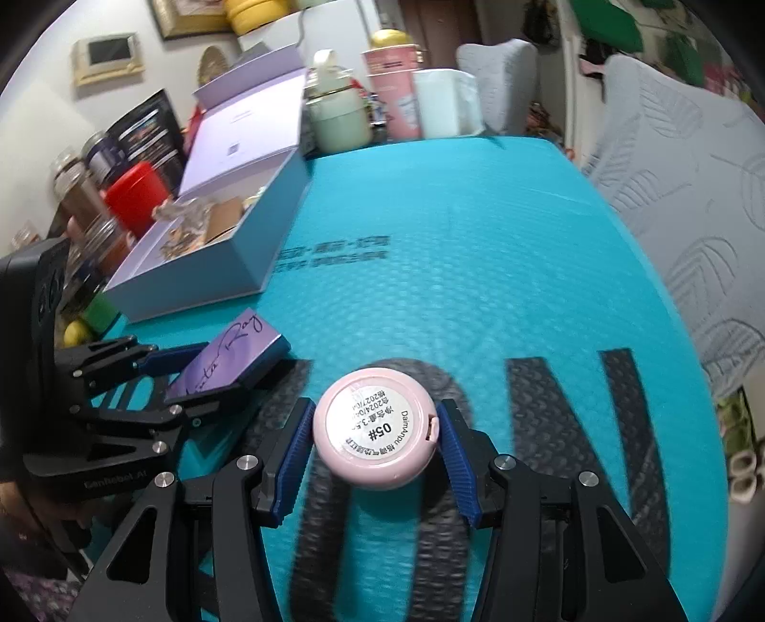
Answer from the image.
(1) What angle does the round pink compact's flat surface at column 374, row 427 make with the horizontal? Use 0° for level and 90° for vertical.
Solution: 7 degrees
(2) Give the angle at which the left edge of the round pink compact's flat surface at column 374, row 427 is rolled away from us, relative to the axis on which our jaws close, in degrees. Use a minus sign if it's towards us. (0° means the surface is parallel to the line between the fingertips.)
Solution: 6
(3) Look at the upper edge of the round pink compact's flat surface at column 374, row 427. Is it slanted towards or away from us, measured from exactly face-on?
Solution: away from us
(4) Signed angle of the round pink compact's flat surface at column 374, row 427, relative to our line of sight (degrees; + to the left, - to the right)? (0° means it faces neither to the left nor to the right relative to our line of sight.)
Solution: 6
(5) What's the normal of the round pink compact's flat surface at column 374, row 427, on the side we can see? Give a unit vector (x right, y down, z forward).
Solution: [-0.08, -0.65, -0.76]
